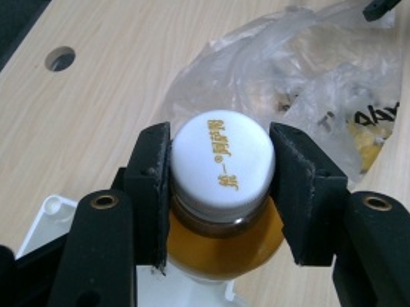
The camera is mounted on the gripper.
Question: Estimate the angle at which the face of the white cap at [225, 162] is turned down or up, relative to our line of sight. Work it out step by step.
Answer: Normal (right, down, forward): (0.03, -0.48, -0.87)
Result: Up by 27 deg.

